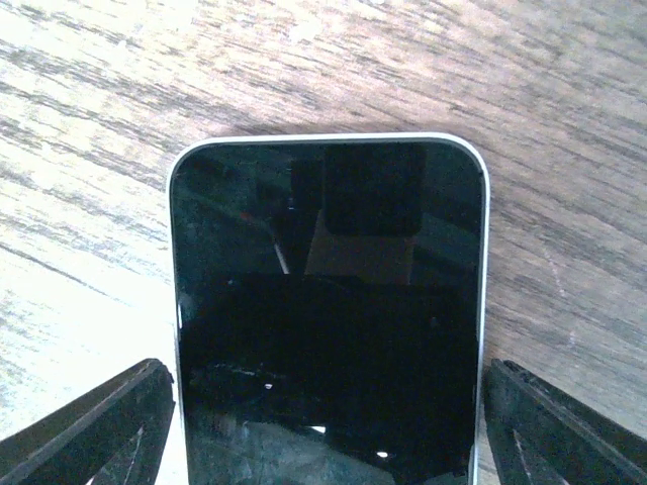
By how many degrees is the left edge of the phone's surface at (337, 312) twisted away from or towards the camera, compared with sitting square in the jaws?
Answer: 3 degrees away
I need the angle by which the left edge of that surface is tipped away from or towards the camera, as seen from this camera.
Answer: 2 degrees away
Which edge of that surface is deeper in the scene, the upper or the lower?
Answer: Lower
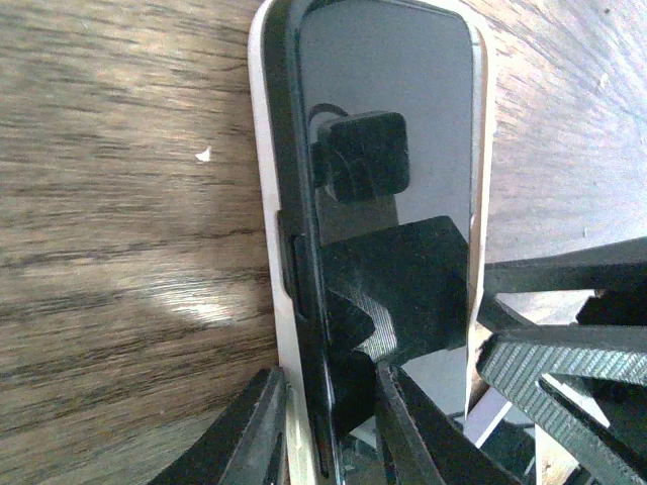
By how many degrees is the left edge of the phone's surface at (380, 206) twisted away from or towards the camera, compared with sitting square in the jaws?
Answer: 40 degrees towards
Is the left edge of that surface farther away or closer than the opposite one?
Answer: Closer
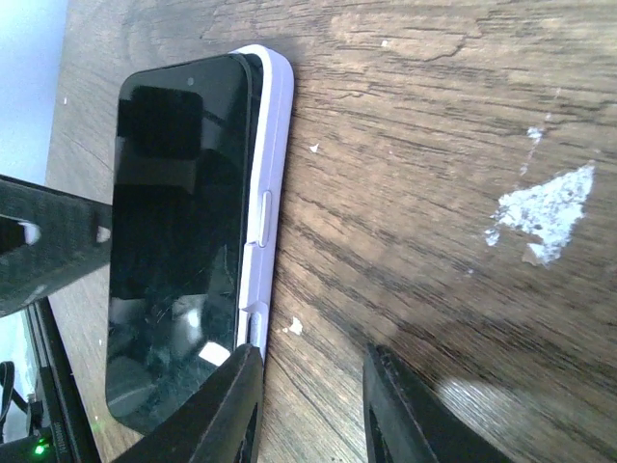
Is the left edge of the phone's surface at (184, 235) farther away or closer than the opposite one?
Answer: Farther away
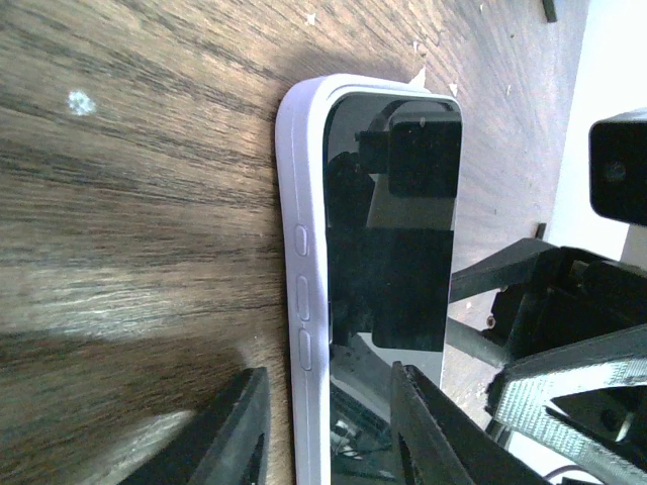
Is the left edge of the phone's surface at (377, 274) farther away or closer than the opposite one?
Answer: Closer
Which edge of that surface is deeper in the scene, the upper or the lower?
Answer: Lower
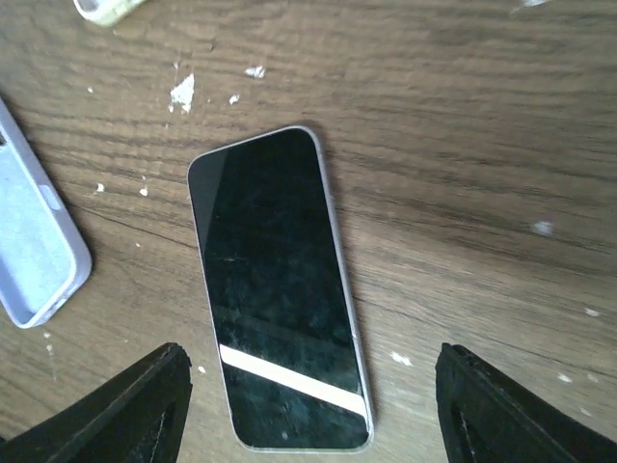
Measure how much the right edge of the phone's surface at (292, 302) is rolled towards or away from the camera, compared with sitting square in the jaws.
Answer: 19 degrees towards
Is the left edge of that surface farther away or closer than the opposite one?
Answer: Farther away
